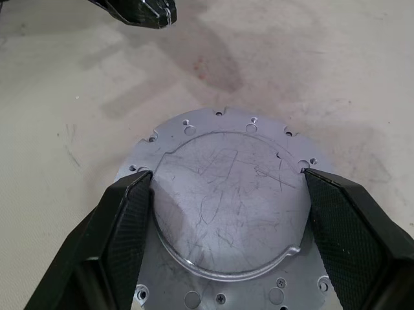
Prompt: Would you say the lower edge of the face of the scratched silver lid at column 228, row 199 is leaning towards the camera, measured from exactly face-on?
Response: Yes

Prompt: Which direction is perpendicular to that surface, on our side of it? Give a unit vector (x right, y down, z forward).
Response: x=0.00, y=-0.51, z=-0.86

